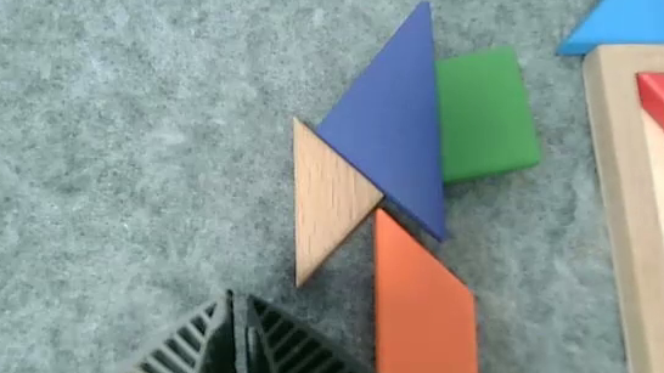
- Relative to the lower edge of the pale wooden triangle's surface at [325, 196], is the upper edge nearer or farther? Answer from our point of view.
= farther
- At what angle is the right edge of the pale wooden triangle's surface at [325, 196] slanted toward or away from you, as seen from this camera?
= away by 6°
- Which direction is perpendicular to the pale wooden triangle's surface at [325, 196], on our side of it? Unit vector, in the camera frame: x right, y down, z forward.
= x=0.12, y=-0.23, z=-0.97
